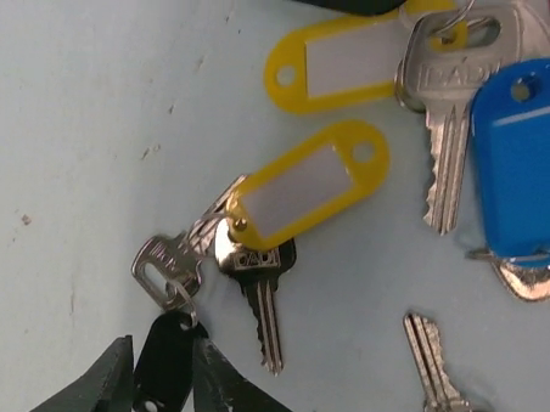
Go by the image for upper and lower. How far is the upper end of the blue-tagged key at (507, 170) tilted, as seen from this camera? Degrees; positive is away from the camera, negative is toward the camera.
-2
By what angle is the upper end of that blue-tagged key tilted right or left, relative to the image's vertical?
0 deg.
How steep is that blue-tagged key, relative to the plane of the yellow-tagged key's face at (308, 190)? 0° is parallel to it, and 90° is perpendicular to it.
3 deg.
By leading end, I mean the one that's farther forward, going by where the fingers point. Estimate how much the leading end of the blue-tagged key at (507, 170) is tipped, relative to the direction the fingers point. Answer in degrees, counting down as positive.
-51
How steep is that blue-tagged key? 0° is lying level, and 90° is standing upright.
1 deg.
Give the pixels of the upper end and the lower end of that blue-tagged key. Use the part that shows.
(507, 66) and (508, 267)
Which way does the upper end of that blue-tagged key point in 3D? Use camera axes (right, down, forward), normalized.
(-0.12, -0.99, -0.05)
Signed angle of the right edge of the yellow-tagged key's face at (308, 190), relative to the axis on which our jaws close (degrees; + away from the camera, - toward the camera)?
-22
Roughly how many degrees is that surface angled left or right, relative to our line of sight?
6 deg left.
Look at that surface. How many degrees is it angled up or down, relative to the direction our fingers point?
39 deg up.
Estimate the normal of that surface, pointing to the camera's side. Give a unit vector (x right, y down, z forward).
(-0.17, 0.02, -0.99)
